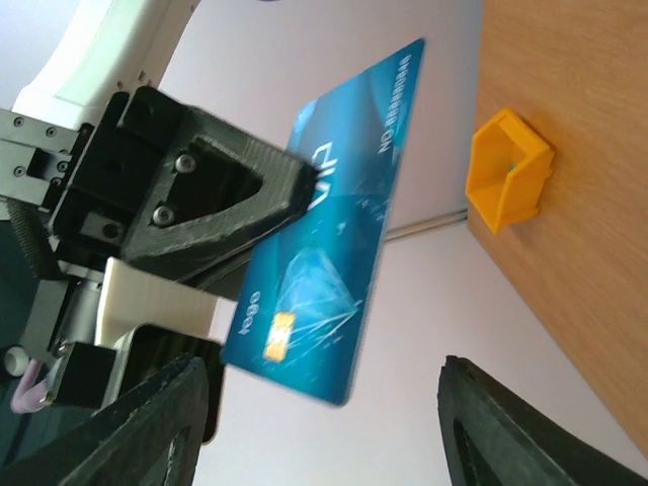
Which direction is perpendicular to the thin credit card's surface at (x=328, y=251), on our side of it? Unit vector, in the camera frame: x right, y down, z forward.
[-0.71, -0.36, -0.60]
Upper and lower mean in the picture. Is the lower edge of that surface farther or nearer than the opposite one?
nearer
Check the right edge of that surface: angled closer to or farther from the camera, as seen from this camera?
closer
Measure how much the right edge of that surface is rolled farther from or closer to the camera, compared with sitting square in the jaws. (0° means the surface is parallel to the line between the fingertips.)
45° closer
